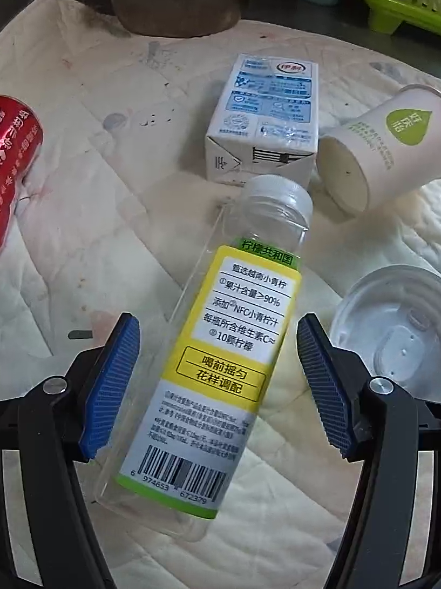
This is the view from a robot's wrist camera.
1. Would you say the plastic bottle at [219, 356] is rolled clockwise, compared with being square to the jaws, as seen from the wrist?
yep
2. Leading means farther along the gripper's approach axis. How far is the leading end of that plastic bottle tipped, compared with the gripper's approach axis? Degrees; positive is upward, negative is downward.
42
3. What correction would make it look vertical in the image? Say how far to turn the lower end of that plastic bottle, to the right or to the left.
turn it 20° right
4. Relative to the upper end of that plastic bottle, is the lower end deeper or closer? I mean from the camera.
closer
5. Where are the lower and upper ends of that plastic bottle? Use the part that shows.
[150, 528] and [280, 177]
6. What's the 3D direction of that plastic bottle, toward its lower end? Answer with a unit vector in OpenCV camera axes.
(-0.33, 0.87, -0.36)
